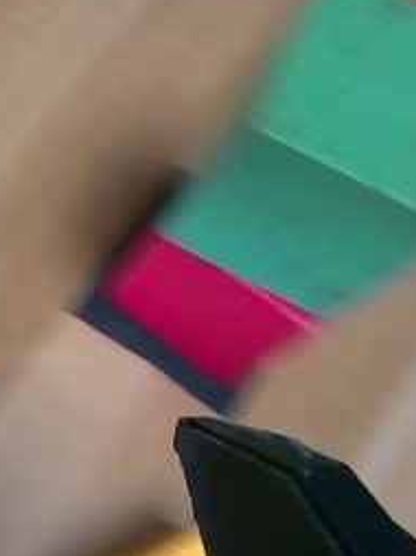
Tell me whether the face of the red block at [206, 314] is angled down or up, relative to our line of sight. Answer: down
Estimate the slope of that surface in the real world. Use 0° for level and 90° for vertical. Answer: 89 deg
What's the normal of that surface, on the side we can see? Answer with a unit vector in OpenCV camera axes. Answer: (-0.42, 0.70, -0.58)
